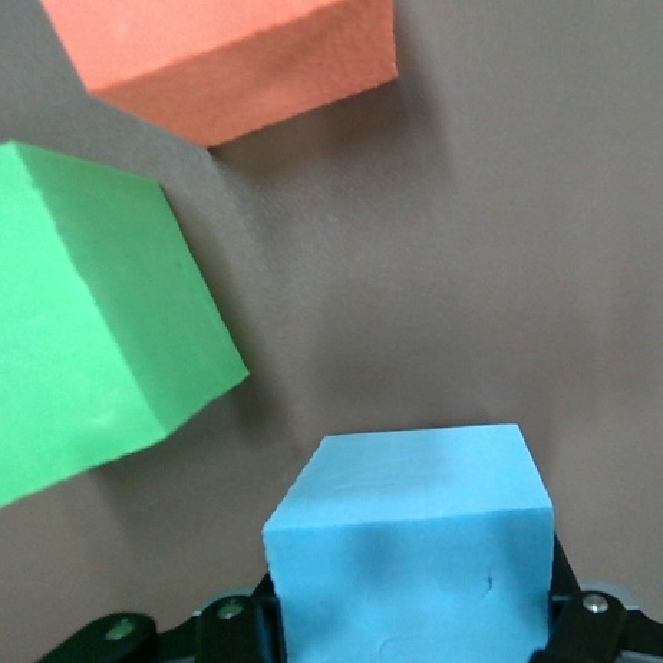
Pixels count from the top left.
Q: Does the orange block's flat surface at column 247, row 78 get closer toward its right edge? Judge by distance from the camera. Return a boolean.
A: False
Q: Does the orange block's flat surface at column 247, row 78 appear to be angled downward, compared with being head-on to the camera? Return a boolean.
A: True
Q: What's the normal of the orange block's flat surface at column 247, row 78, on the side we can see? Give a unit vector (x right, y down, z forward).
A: (0.38, 0.92, 0.08)
